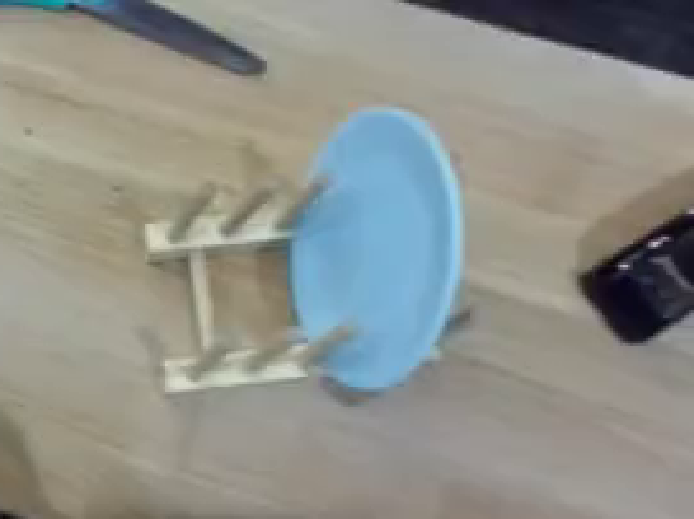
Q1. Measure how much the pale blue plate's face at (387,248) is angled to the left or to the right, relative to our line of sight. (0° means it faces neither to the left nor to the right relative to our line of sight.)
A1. 58 degrees to the left.

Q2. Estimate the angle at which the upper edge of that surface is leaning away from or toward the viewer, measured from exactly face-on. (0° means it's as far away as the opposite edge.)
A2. 1 degree away from the viewer.

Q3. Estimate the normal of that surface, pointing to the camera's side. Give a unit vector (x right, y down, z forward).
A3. x=-0.87, y=-0.01, z=-0.50

